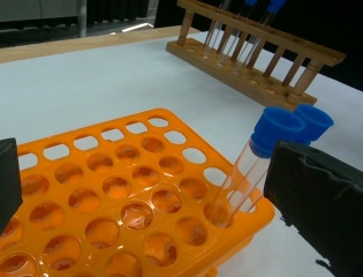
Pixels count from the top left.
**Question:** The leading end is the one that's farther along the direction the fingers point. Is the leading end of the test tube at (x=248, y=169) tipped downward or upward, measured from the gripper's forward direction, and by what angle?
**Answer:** 66 degrees down

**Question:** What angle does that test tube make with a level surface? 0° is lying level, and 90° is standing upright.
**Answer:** 87 degrees

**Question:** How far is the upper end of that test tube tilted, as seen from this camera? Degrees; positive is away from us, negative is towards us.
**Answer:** -43

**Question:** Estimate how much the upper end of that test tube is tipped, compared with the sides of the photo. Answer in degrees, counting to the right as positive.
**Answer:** 31

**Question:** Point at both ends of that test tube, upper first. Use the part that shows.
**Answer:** (x=284, y=109) and (x=215, y=225)

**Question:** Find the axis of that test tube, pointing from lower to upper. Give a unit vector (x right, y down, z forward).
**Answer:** (0.21, -0.75, -0.63)

